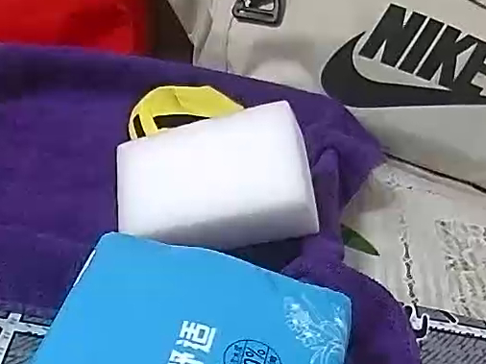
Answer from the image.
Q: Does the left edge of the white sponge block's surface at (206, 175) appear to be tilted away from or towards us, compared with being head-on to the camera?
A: away
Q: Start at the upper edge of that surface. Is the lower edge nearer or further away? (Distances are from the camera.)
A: nearer
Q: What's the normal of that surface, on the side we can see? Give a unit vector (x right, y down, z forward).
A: [-0.24, -0.38, -0.89]
